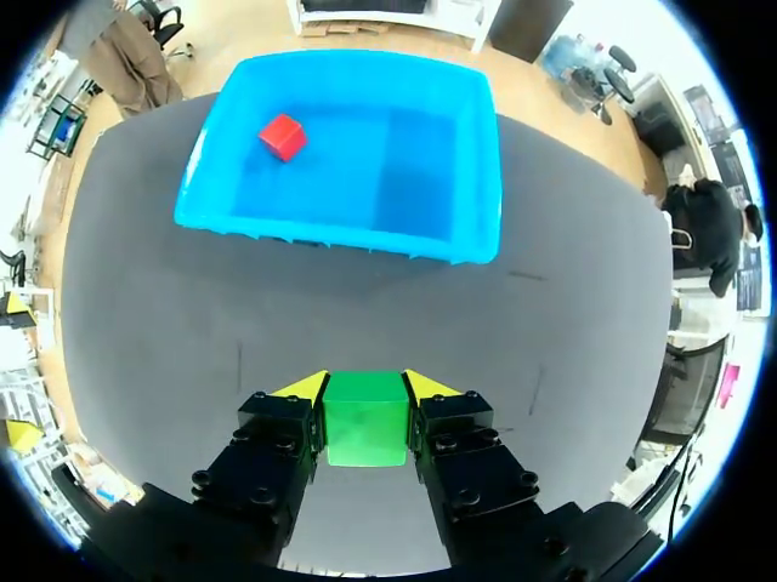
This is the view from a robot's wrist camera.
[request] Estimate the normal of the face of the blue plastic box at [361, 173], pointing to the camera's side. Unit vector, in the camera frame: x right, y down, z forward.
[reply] x=0.07, y=0.02, z=-1.00
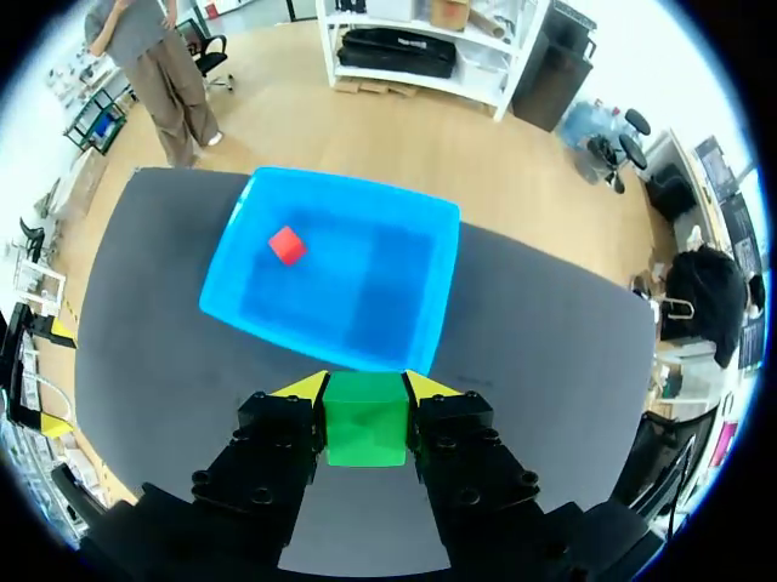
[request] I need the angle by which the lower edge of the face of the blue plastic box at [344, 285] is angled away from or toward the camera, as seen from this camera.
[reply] Toward by 12°
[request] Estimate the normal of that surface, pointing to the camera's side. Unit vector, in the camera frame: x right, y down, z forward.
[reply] x=0.04, y=-0.19, z=-0.98
